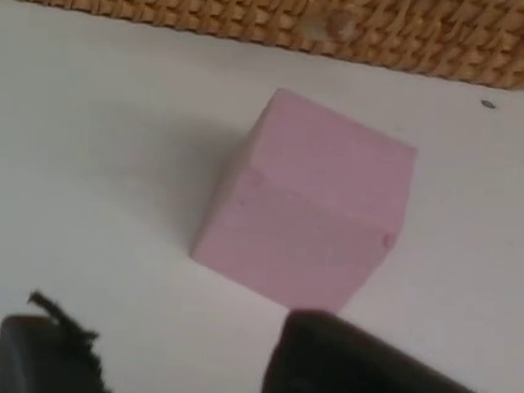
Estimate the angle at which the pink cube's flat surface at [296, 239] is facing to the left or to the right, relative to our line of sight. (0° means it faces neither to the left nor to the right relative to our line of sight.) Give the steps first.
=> Normal (right, down, forward): [-0.18, 0.60, -0.78]
Result: To the left by 12 degrees.
